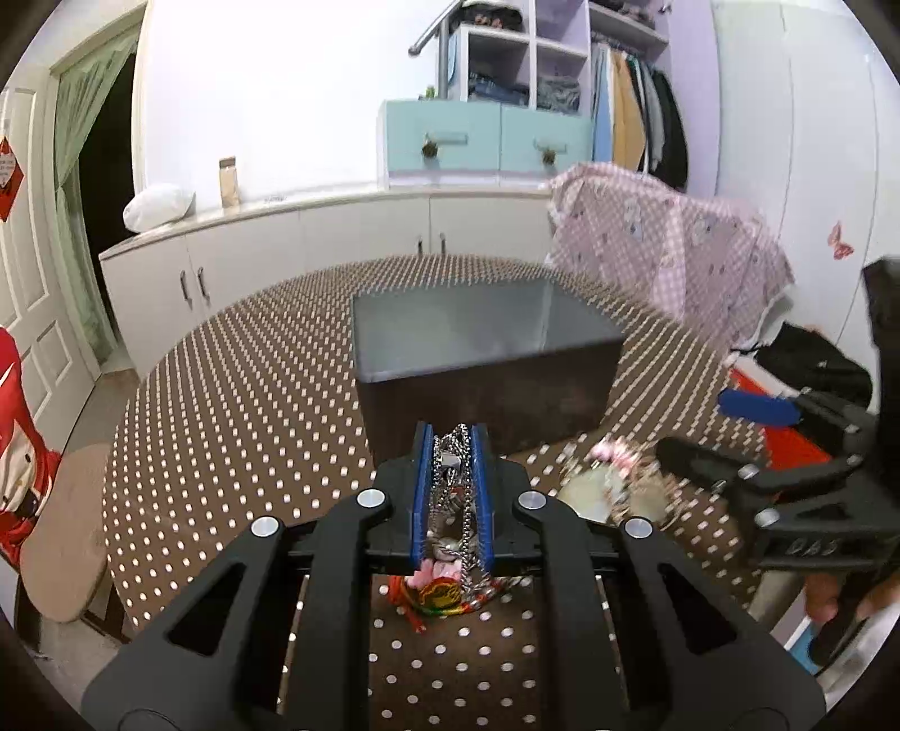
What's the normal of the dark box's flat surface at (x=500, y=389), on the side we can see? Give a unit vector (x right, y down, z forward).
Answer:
(0.28, 0.52, -0.80)
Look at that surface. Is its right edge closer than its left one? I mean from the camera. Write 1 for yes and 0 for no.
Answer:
0
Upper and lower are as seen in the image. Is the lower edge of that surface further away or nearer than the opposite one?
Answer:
further away
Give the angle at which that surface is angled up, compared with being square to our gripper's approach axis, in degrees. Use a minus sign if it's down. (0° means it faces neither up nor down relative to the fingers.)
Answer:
-15
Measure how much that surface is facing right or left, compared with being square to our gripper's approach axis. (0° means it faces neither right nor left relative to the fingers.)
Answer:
right by 17°
